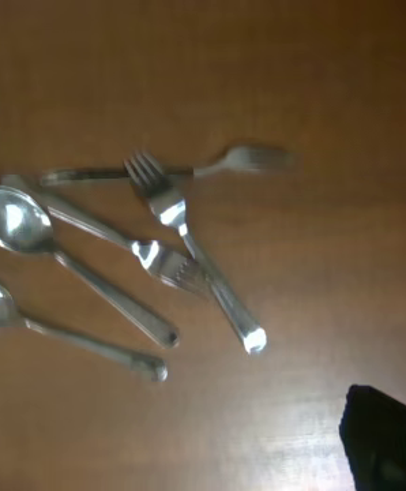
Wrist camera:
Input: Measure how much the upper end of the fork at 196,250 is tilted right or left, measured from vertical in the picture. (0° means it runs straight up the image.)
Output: 33 deg left
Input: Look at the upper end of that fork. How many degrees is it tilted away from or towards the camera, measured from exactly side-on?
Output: 8 deg towards the camera
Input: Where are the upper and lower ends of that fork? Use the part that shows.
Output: 134,155 and 261,349
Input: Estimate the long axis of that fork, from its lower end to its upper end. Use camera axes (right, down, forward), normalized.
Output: [-0.54, -0.83, -0.12]
